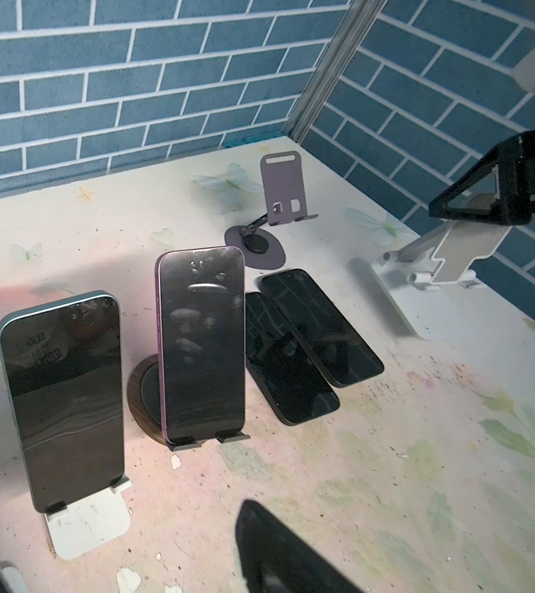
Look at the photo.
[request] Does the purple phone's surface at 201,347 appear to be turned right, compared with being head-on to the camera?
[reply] yes
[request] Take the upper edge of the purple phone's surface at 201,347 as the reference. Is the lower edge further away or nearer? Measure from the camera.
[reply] further away
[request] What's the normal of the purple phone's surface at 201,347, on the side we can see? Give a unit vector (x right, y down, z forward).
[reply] x=0.61, y=0.11, z=-0.78
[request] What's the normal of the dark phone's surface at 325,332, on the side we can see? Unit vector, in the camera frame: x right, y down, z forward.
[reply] x=0.48, y=-0.59, z=-0.65
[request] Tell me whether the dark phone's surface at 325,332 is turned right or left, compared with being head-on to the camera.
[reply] right
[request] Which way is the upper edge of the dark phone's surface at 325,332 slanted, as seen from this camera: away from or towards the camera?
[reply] away
